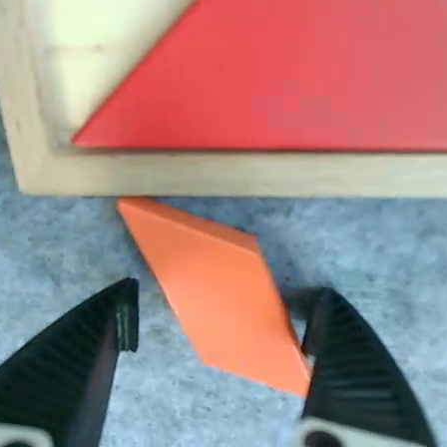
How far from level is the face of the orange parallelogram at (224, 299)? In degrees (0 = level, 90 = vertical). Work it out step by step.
Normal (right, down, forward): x=-0.10, y=0.55, z=-0.83
Up: x=0.00, y=0.47, z=-0.88
Result: 8 degrees
